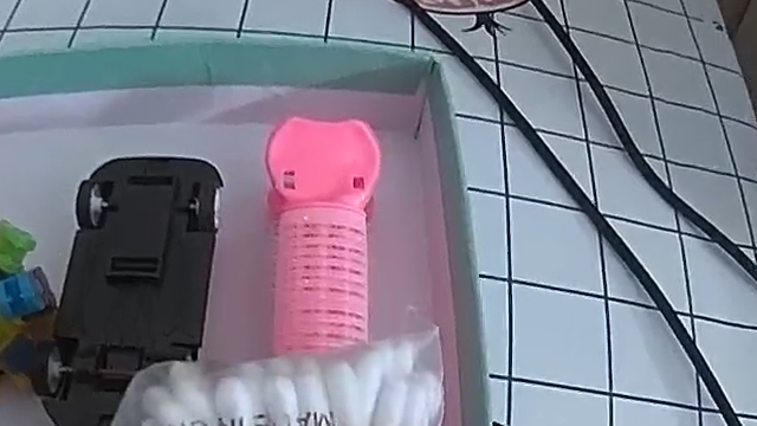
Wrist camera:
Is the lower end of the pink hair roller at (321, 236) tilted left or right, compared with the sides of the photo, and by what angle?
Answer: 1 degree left
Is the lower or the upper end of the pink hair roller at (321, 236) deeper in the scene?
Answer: the upper end
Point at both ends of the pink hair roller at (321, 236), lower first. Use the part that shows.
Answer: (319, 355) and (322, 117)
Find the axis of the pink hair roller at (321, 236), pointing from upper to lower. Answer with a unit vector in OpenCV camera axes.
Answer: x=0.02, y=0.87, z=-0.50
